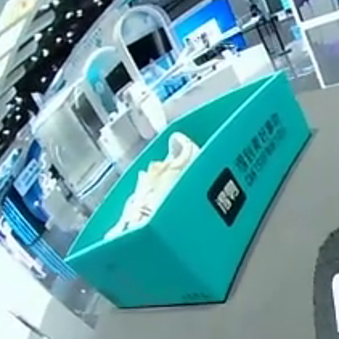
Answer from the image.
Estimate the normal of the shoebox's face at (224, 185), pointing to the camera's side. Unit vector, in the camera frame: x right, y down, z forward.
x=0.58, y=-0.23, z=-0.78
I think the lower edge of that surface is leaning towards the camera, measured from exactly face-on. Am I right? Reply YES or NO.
YES
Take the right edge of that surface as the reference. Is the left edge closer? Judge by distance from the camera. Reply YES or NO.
YES
